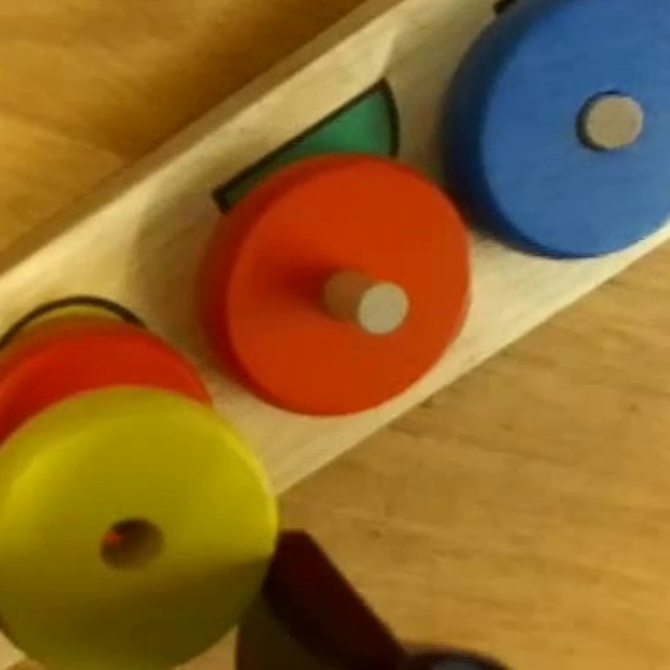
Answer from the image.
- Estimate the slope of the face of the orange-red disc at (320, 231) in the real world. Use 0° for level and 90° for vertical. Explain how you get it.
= Normal (right, down, forward): (0.36, 0.19, -0.91)
Up: (0.41, 0.23, -0.88)
Result: 4 deg.
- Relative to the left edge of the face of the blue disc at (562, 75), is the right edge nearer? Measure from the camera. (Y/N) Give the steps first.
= Normal (right, down, forward): (0.37, 0.25, -0.90)
Result: N
